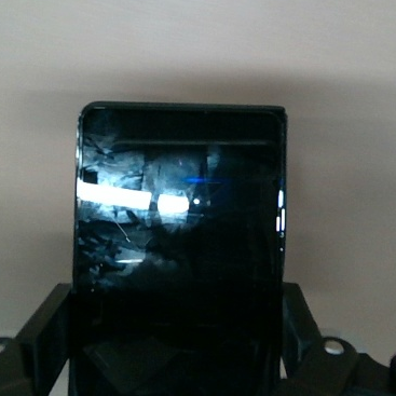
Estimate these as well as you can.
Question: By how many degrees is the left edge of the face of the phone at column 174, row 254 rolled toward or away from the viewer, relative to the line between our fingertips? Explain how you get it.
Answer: Normal (right, down, forward): [-0.02, 0.10, -0.99]
Line between the fingertips: [1.00, -0.02, -0.02]
Result: 0°

